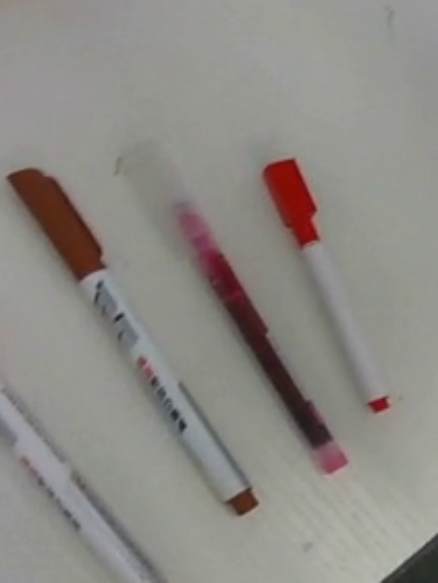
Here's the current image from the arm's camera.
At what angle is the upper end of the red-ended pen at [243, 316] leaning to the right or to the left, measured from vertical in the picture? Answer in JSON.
{"direction": "left", "degrees": 31}
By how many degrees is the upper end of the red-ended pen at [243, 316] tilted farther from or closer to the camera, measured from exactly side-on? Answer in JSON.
{"direction": "farther", "degrees": 11}
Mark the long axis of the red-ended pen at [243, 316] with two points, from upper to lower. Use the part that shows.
[141, 146] and [337, 470]
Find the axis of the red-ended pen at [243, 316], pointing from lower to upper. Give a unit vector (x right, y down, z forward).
(-0.47, -0.85, 0.23)
